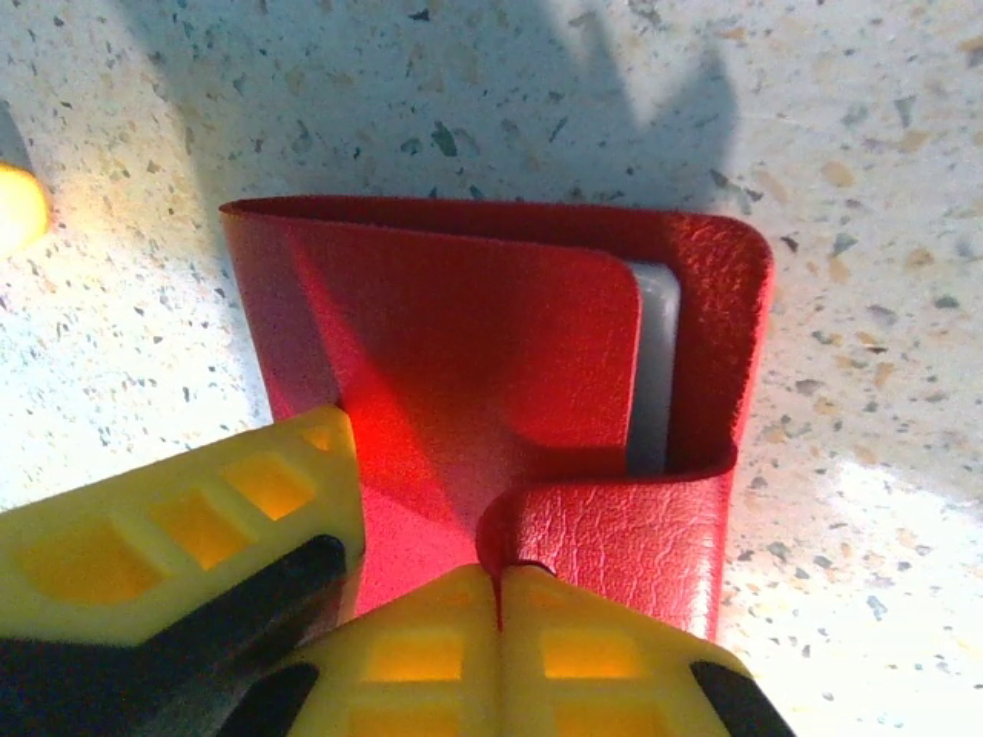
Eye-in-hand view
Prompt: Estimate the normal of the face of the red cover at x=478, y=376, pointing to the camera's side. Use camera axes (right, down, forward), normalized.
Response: (-0.43, 0.38, -0.82)

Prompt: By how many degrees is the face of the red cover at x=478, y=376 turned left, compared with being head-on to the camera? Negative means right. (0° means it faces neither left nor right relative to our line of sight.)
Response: 29

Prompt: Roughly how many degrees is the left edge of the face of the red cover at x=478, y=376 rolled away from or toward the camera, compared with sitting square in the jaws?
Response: 25° away from the camera.

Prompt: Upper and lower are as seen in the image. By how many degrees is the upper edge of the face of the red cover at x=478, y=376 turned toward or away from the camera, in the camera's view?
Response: 26° toward the camera.

